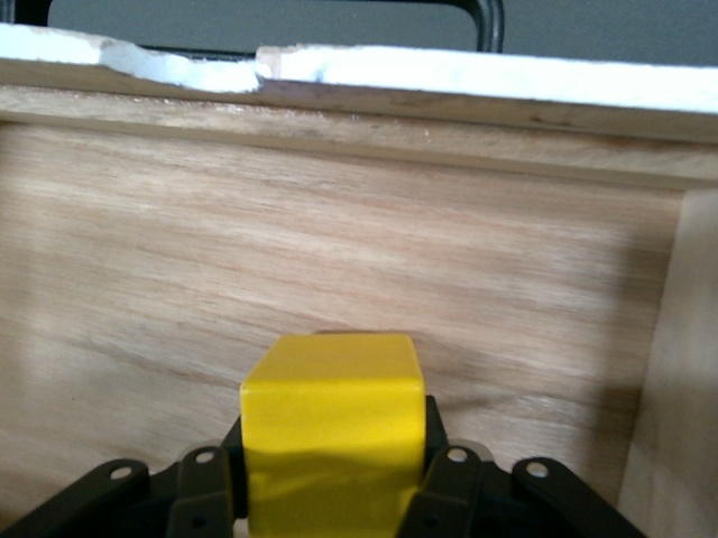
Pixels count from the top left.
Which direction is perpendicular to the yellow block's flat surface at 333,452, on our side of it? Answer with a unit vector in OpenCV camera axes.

[0.02, 0.11, -0.99]

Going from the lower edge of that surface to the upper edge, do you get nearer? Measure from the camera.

yes

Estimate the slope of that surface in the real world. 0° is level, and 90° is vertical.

10 degrees

